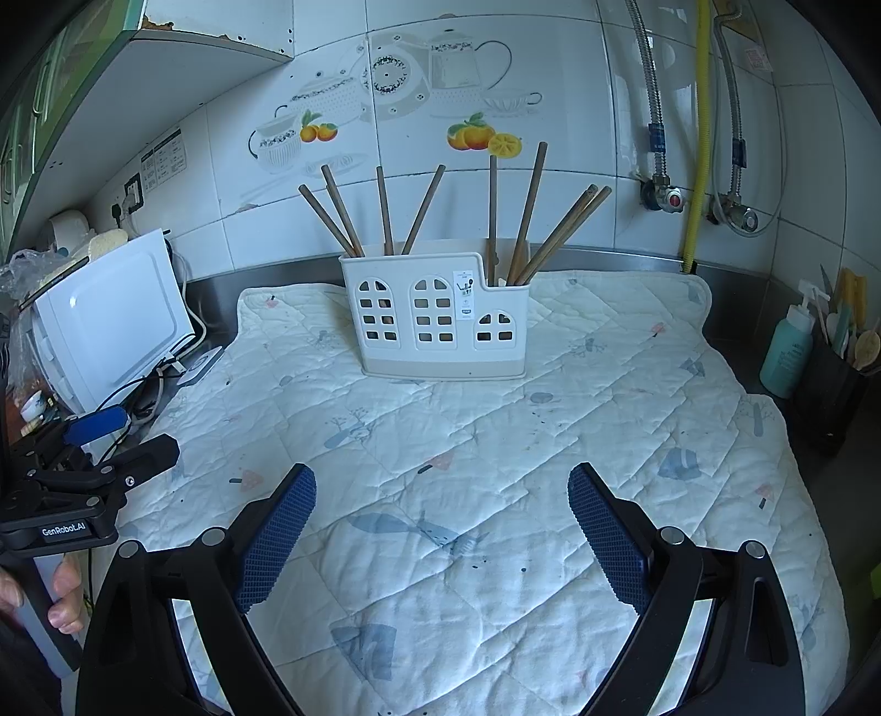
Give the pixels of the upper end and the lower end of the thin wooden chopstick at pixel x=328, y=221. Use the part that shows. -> x=300, y=185 and x=355, y=258
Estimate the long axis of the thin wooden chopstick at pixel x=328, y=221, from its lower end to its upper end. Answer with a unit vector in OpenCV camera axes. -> [-0.42, -0.59, -0.69]
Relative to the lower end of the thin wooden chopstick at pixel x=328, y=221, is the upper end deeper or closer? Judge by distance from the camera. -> closer
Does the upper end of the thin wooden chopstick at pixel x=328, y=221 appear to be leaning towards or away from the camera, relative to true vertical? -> towards the camera
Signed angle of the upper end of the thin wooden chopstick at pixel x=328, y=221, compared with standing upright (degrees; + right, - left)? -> -25
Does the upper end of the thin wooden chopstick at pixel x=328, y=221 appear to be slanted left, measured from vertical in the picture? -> yes
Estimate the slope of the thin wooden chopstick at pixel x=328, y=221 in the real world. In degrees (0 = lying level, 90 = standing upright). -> 64 degrees
